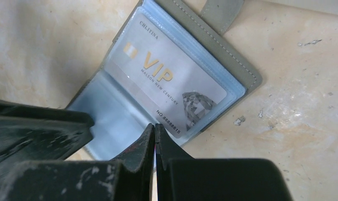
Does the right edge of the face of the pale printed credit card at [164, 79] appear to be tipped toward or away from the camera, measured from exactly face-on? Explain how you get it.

Normal (right, down, forward): x=-0.29, y=0.19, z=-0.94
Result: toward

